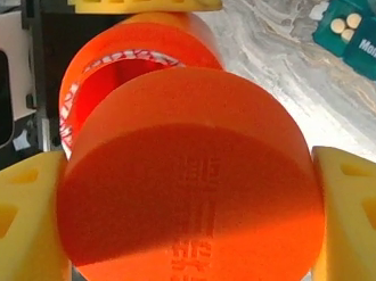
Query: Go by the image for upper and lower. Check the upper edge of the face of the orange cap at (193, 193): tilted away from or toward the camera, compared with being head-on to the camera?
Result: toward
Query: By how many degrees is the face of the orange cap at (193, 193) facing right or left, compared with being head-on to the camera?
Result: right by 1°
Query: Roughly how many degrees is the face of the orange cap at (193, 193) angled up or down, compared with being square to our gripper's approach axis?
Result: up by 10°
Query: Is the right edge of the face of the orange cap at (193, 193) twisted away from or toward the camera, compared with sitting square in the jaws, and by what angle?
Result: toward by 1°
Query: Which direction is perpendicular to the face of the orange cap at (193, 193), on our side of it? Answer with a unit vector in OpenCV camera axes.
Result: [0.00, 0.53, -0.85]
